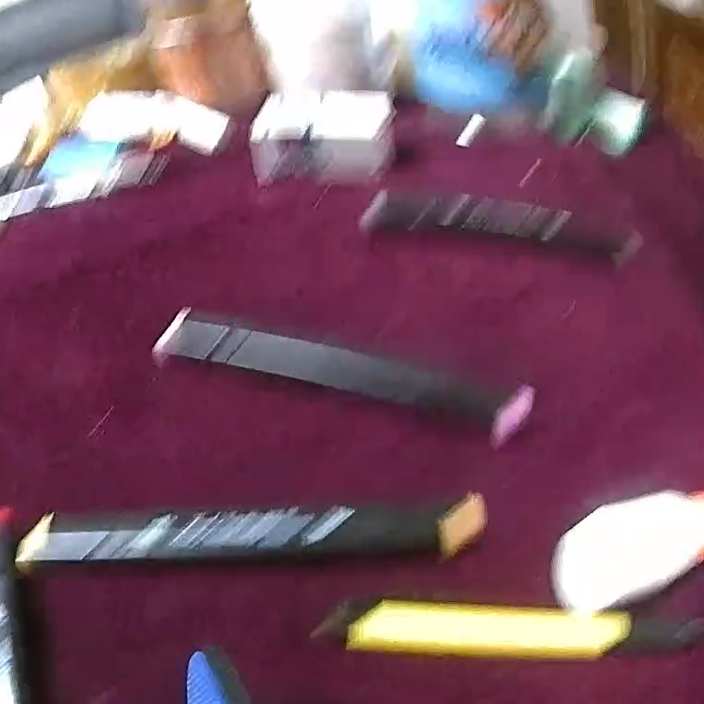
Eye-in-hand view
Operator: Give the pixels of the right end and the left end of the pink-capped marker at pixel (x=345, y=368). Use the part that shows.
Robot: (x=529, y=422) and (x=155, y=330)
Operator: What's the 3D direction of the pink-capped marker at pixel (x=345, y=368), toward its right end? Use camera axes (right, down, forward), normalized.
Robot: [0.95, 0.19, -0.24]
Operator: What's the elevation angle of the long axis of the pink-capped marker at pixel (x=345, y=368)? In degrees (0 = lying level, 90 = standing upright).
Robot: 2 deg
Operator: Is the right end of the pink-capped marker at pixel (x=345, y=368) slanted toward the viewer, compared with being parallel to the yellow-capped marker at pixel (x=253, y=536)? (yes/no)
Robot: yes
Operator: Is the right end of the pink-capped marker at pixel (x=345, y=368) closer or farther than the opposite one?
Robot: closer
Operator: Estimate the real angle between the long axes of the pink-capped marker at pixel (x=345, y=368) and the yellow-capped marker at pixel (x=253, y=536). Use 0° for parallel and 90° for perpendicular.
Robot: 25 deg
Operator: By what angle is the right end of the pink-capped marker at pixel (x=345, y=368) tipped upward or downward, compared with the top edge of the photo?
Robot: downward by 14 deg
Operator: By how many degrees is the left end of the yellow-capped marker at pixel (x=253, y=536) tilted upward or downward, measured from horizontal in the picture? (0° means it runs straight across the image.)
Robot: downward by 2 deg
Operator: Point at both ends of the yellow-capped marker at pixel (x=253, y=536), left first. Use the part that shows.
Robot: (x=16, y=543) and (x=487, y=524)
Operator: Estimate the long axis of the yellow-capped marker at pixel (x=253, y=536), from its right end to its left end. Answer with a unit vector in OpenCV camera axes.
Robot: [-0.99, 0.10, -0.08]
